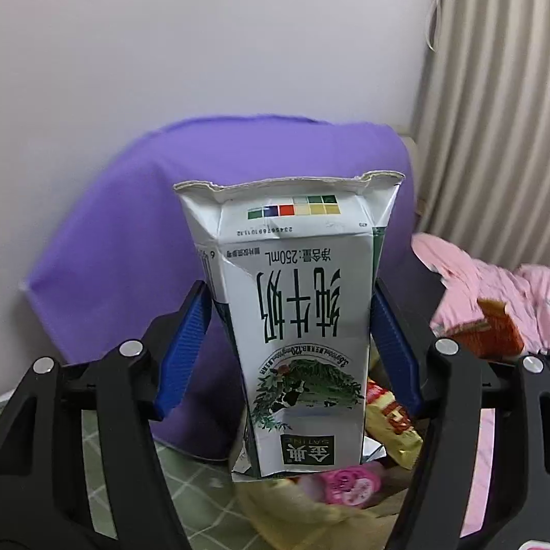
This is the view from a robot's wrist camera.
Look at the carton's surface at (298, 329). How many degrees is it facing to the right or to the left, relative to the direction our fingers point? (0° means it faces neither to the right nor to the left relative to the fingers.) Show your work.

Normal (right, down, forward): (-0.01, 0.34, -0.94)
Fingers: (0.02, -0.45, 0.89)
Result: 0 degrees.

